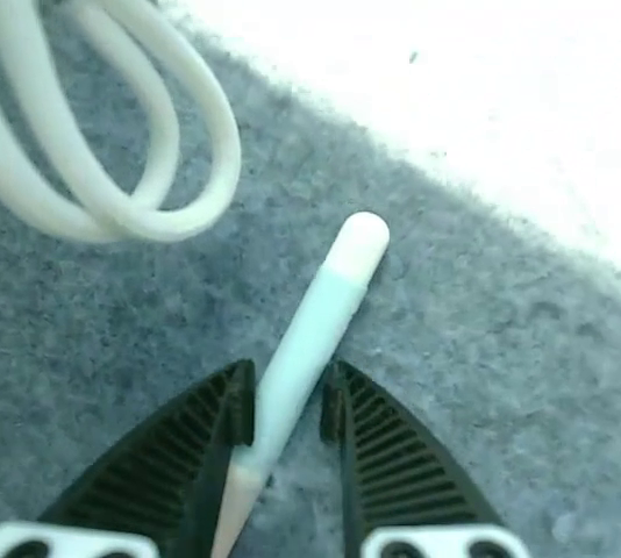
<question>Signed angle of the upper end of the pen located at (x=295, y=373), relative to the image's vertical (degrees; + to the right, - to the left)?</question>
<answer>25</answer>
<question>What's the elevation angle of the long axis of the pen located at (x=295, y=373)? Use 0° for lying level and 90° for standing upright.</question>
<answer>1°.</answer>
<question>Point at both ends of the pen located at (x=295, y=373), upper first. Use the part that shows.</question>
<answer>(x=369, y=212) and (x=210, y=556)</answer>
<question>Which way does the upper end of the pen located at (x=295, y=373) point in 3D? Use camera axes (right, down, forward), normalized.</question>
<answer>(0.42, -0.91, -0.05)</answer>
